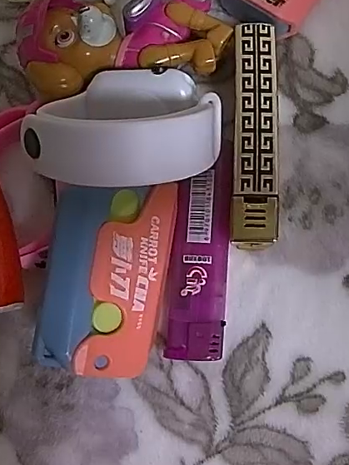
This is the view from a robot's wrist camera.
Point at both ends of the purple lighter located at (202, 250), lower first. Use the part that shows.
(190, 360) and (212, 140)
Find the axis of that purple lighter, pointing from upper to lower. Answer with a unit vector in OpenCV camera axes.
x=-0.11, y=0.99, z=-0.09
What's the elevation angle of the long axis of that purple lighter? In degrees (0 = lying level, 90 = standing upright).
0°
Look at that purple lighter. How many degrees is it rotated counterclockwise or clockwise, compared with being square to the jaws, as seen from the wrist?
8° clockwise
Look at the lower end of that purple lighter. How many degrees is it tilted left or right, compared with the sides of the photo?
6° left
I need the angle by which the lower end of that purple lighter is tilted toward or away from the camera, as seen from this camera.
3° toward
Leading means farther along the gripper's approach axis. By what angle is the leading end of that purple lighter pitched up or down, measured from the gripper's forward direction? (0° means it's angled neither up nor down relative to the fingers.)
56° up
